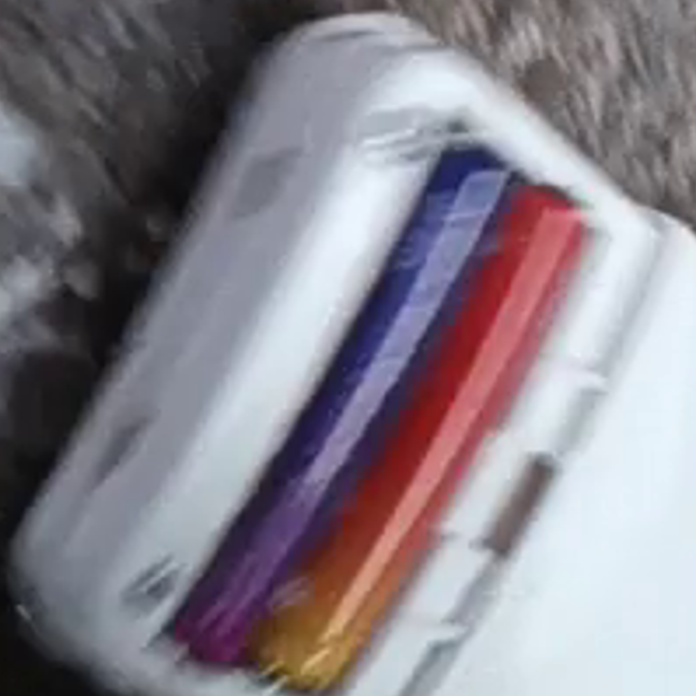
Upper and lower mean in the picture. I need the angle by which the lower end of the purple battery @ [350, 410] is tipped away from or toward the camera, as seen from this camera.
7° toward

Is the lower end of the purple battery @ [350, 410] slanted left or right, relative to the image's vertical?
left

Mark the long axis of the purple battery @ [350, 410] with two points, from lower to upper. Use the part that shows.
[192, 654] and [485, 150]

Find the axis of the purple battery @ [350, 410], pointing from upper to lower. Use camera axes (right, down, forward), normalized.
(-0.50, 0.85, -0.15)

